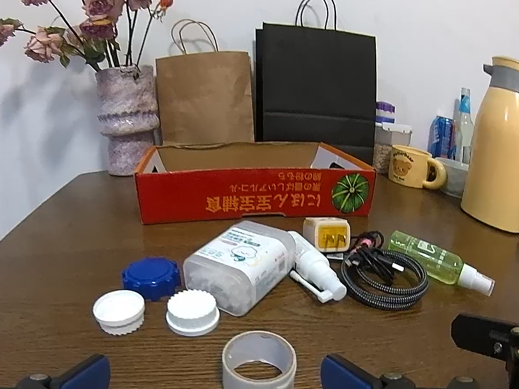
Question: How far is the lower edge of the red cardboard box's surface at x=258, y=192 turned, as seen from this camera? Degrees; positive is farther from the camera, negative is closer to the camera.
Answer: 21

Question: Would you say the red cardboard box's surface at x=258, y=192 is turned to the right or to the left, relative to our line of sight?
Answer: to the right

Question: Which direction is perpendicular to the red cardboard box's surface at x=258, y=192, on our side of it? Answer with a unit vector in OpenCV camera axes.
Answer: (0.19, 0.35, -0.92)

